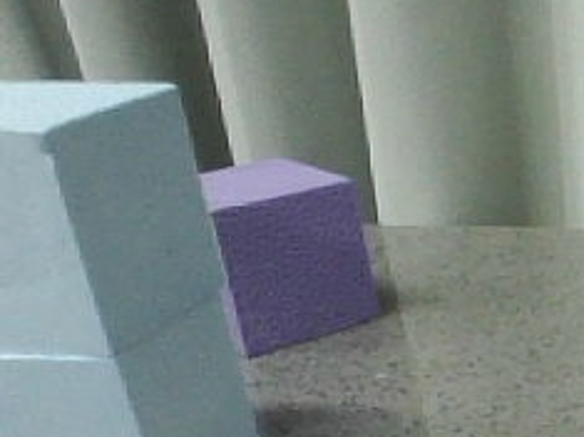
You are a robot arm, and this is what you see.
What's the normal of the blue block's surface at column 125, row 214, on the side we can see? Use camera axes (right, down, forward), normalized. [0.89, 0.00, -0.47]
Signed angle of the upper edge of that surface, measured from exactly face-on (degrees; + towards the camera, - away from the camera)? 0
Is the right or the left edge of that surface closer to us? the left edge
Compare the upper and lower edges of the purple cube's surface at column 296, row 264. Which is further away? the lower edge
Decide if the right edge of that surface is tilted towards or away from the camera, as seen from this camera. away from the camera
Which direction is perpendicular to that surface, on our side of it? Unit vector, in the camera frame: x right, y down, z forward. [0.45, 0.13, -0.88]
